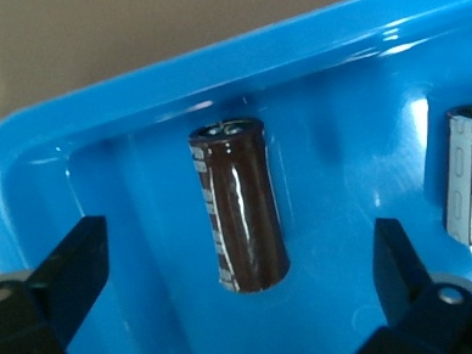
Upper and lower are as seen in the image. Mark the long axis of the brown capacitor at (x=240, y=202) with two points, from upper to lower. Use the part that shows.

(x=225, y=120) and (x=256, y=291)

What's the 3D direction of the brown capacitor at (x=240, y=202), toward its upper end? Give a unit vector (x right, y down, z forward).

[-0.18, -0.92, -0.35]

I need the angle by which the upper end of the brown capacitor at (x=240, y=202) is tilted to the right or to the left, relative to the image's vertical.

left by 10 degrees

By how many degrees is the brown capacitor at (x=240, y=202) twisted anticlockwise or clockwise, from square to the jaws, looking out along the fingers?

anticlockwise by 8 degrees

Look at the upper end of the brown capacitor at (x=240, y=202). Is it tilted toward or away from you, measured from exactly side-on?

toward

